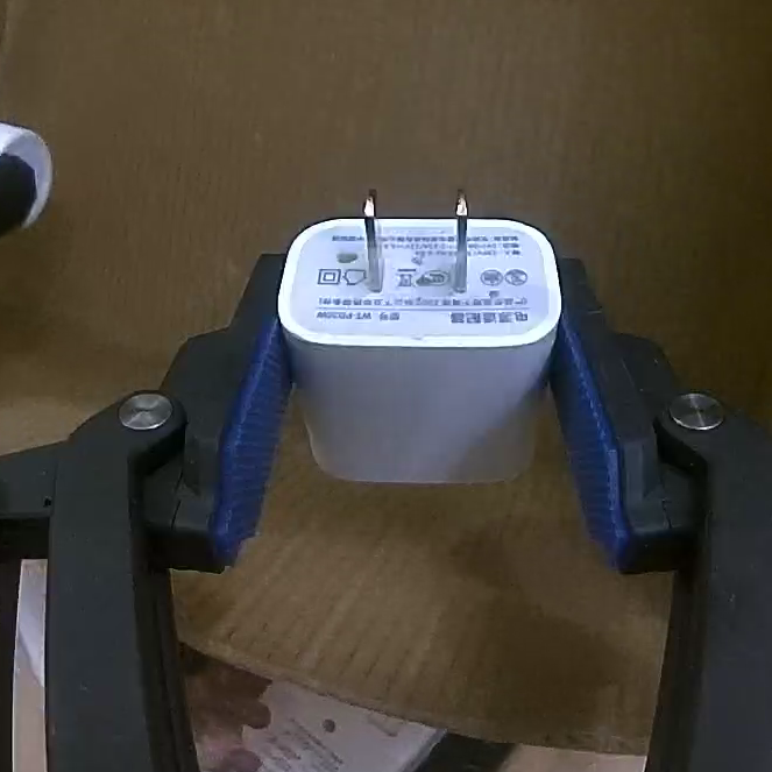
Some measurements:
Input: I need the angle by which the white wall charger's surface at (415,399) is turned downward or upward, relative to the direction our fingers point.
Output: Downward by 17 degrees.
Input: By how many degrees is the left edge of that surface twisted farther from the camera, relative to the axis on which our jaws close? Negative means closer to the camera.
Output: 1
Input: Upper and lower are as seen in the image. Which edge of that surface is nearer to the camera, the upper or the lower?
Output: The upper edge.
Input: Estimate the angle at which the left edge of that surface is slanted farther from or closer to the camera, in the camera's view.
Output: Farther from the camera by 3 degrees.
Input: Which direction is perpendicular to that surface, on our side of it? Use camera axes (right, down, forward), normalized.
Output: (-0.06, 0.81, -0.58)
